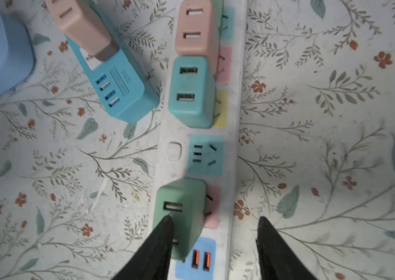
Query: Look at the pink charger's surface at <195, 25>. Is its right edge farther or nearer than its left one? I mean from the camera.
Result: Nearer
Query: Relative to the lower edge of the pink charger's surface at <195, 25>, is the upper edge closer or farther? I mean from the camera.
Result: Farther
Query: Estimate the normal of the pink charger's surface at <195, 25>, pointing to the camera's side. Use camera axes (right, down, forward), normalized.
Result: [-0.24, -0.14, -0.96]
